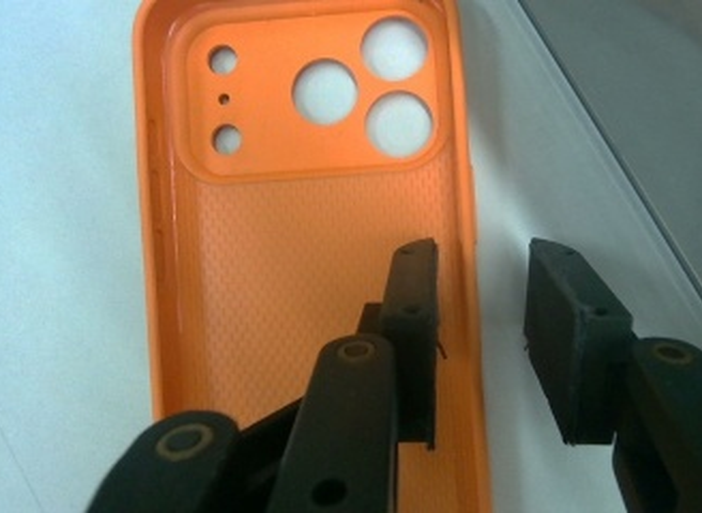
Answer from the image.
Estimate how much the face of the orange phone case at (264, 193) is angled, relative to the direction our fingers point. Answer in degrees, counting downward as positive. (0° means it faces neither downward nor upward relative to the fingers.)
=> -18
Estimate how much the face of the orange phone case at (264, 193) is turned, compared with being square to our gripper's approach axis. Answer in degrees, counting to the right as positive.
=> -1
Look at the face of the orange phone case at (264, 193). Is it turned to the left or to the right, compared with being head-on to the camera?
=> To the left
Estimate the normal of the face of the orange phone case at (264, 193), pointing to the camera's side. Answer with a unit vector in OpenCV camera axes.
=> [-0.20, -0.01, -0.98]
